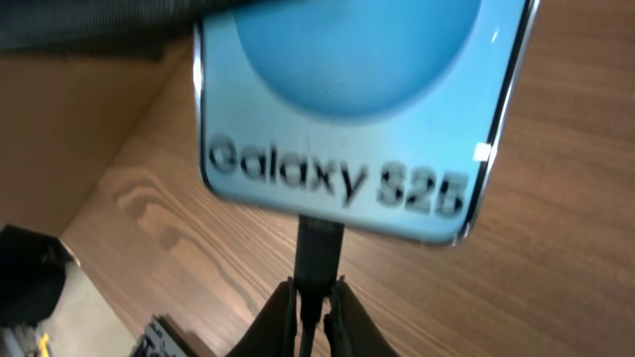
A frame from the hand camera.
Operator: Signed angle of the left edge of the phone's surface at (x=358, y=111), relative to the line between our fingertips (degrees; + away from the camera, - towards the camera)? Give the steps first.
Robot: Normal (right, down, forward): [-0.26, 0.20, -0.95]
Line between the fingertips: [1.00, 0.01, 0.00]
Result: 15
